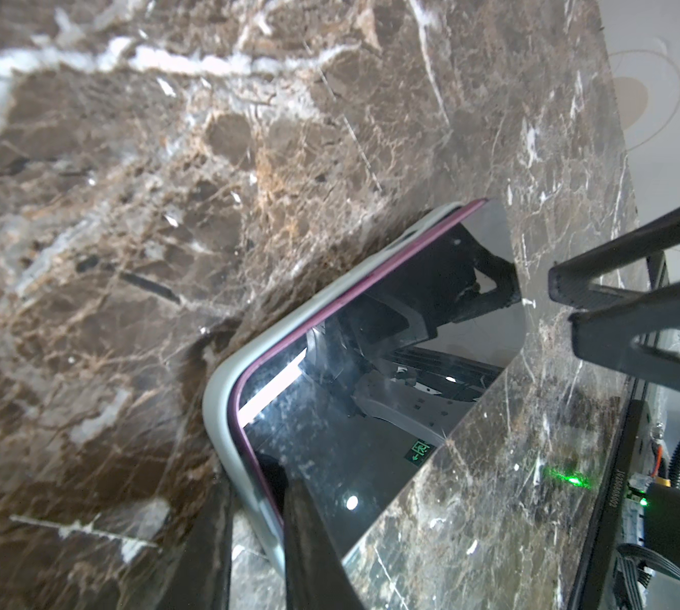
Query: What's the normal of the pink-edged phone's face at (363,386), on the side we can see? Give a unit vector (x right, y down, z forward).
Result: (0.71, 0.04, -0.70)
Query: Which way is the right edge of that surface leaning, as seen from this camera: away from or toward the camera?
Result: away from the camera
